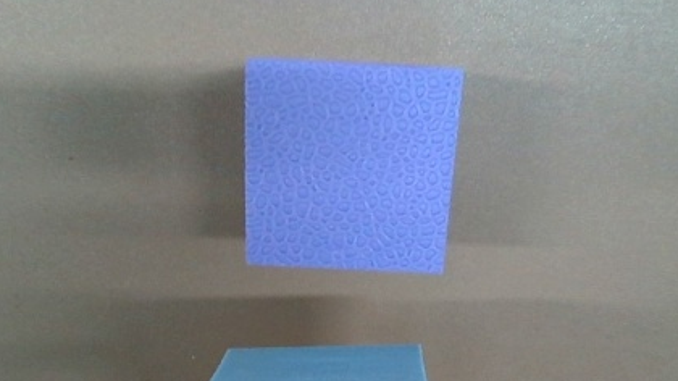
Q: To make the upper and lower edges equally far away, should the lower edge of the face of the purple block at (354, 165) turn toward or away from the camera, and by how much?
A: Turn it toward the camera by 9 degrees.
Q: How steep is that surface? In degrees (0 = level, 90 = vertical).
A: 1 degree.
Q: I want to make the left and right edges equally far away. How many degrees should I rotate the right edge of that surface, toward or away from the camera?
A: 0 degrees.
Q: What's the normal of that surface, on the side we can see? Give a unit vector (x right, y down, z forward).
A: x=-0.03, y=0.20, z=-0.98
